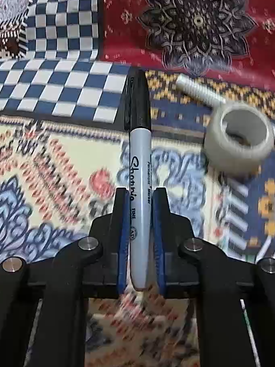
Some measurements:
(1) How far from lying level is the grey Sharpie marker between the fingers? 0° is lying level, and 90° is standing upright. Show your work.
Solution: Ends: upper (138,69); lower (142,290)
Axis, lower to upper (right, down, forward): x=-0.01, y=-0.93, z=0.36
Up: x=-0.03, y=-0.35, z=-0.94
Result: 0°
